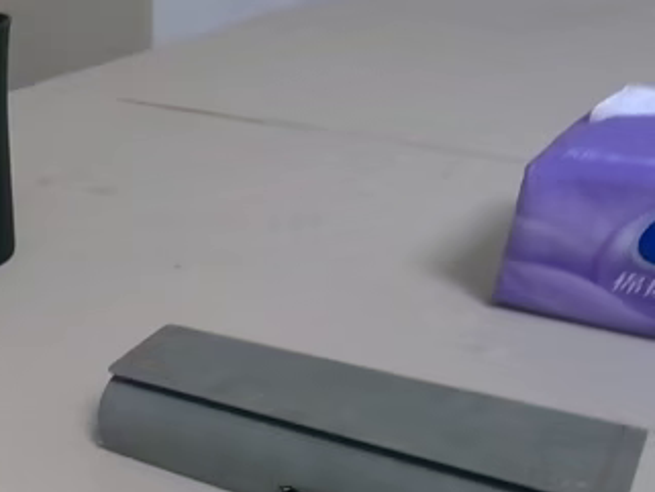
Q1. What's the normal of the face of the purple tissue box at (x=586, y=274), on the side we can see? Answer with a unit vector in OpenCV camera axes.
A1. (-0.46, 0.33, -0.82)

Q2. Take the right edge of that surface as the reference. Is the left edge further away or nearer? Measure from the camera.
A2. further away

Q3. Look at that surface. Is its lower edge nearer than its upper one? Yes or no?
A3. no

